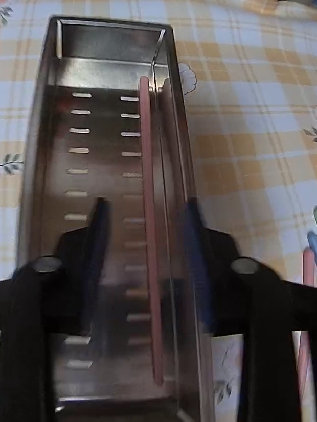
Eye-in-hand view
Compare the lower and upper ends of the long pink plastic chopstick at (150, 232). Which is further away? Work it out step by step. Ends: lower (158, 386); upper (142, 76)
Axis, upper to lower (right, down, forward): x=0.06, y=0.97, z=-0.25
Result: The upper end
